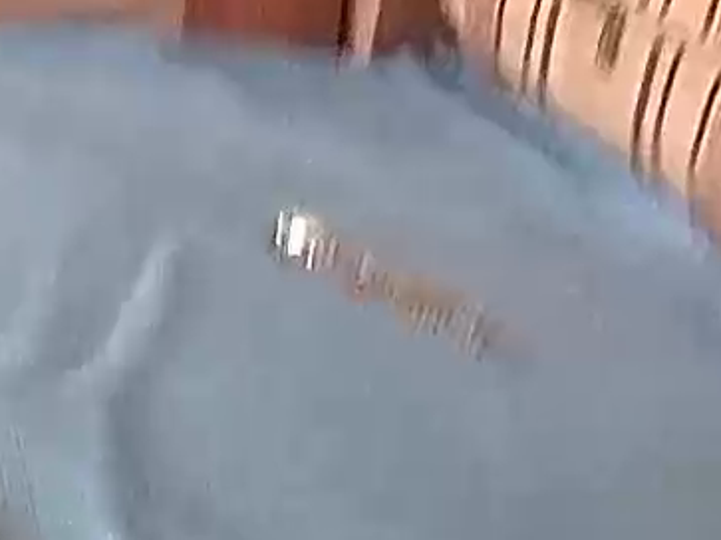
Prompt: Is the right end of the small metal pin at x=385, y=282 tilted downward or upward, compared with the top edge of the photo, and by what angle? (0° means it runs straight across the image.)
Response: down by 27°

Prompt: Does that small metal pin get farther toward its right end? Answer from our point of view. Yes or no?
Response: no

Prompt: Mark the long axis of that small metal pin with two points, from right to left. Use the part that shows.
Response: x=495, y=341 and x=272, y=227

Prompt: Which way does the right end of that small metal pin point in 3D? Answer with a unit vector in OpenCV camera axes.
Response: [0.86, 0.41, -0.31]

